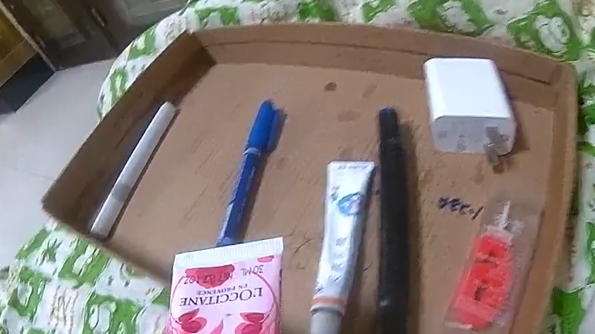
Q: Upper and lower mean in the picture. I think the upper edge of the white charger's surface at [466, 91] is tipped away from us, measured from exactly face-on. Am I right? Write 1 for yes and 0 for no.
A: 1
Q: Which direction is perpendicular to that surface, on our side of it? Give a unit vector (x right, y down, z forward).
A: (-0.28, -0.67, -0.69)
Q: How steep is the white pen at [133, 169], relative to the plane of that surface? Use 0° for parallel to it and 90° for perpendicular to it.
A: 1°
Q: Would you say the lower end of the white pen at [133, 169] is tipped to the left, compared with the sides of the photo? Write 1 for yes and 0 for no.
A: 1
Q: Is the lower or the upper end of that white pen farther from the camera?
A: upper
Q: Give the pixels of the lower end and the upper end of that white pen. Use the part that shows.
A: [97, 236] and [171, 103]
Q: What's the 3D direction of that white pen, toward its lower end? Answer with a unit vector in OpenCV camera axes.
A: (-0.26, 0.76, -0.60)
